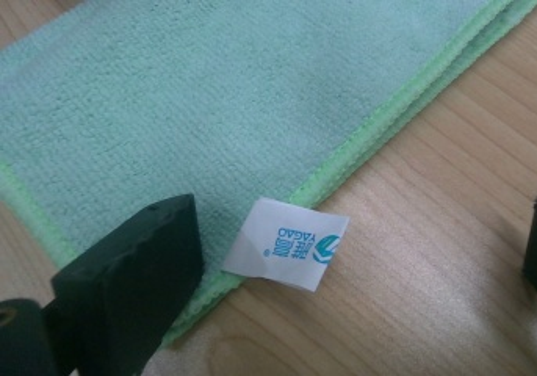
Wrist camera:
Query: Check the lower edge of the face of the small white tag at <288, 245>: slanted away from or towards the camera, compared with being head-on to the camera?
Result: towards the camera
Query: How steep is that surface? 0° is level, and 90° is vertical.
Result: 6°
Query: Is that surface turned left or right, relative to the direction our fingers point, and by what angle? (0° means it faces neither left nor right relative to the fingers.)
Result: left by 6°
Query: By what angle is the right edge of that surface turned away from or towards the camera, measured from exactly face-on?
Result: towards the camera by 12°
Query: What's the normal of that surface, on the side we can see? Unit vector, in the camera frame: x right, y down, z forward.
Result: [-0.25, -0.30, -0.92]
